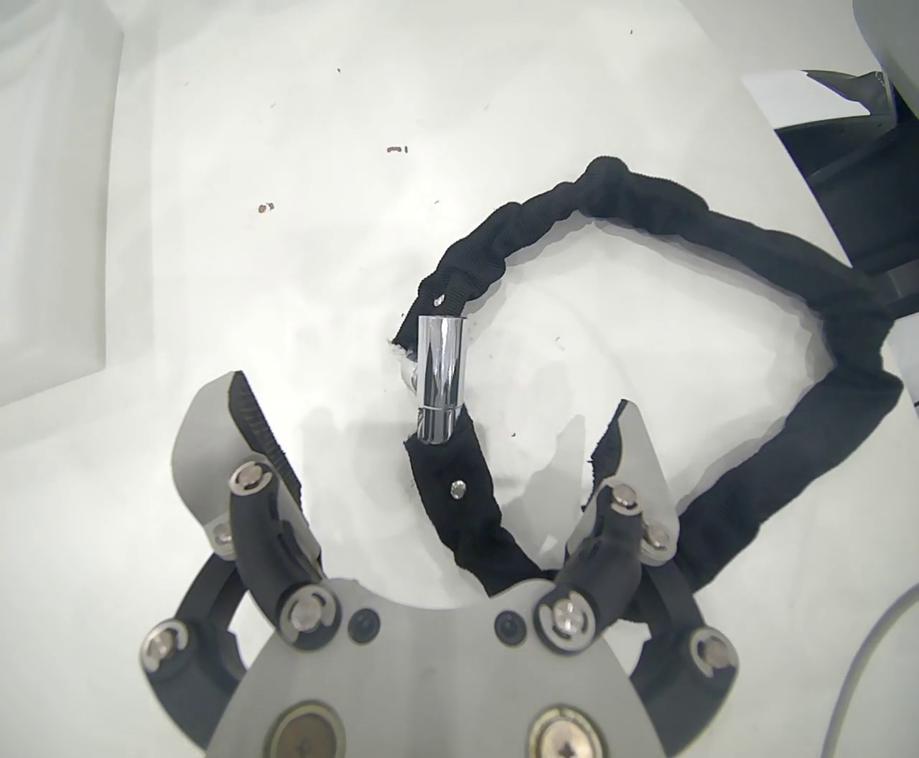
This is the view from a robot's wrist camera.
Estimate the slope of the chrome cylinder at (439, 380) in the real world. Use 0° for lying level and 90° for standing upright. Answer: 26°.
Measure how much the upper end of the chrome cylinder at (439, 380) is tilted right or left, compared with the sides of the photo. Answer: 4° right.
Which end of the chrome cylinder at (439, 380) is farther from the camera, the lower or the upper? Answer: Lower.
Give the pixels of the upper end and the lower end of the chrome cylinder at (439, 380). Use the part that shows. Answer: (443, 316) and (434, 444)
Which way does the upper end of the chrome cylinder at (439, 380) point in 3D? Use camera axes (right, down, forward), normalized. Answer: [0.08, -0.97, -0.24]
